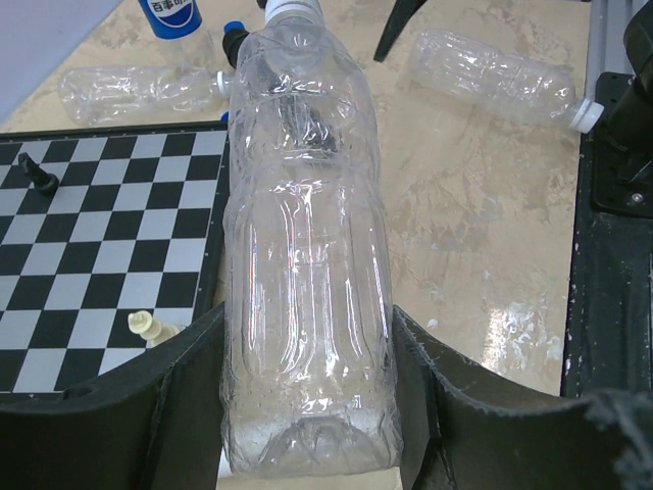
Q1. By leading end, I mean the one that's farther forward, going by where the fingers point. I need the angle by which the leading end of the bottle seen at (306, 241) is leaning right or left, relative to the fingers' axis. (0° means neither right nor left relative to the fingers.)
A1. Left by 4°.

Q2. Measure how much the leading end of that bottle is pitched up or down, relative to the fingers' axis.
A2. Up by 19°.

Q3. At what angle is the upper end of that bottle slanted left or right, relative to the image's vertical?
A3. Left by 2°.

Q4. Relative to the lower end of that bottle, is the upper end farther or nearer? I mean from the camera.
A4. Farther.

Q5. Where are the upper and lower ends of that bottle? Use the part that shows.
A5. (296, 0) and (317, 476)

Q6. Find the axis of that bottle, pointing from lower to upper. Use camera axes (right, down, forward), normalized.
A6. (-0.06, -0.92, 0.39)

